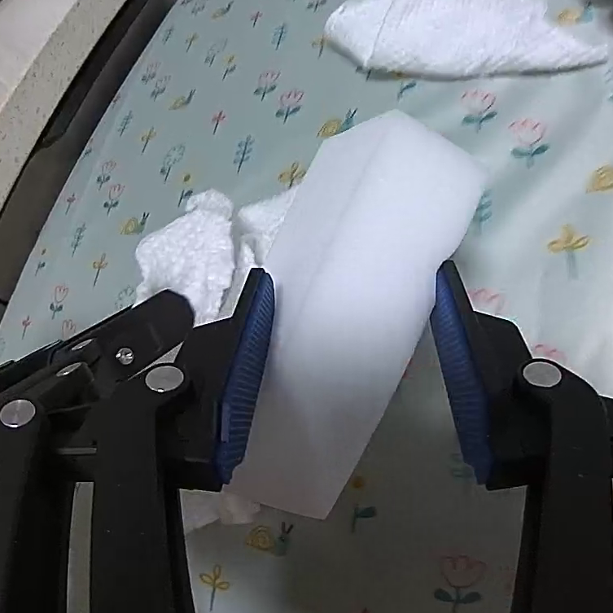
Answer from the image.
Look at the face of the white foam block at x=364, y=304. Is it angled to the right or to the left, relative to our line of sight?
right
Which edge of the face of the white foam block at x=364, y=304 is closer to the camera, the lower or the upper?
upper
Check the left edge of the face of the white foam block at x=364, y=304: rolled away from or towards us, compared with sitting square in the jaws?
towards
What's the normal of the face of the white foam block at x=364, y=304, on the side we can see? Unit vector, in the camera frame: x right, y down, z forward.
x=0.08, y=0.17, z=-0.98
